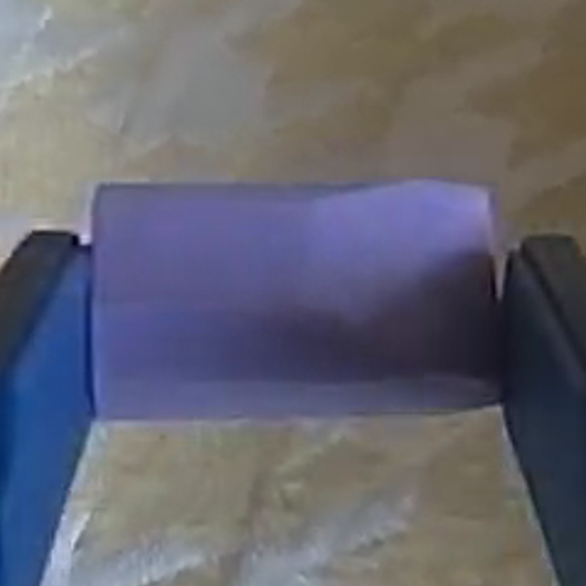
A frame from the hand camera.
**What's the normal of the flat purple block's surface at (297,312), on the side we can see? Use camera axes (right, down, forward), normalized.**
(-0.06, -0.44, -0.89)

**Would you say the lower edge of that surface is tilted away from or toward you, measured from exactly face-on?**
Toward.

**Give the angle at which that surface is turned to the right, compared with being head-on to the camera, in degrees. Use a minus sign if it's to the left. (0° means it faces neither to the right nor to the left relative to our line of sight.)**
-4

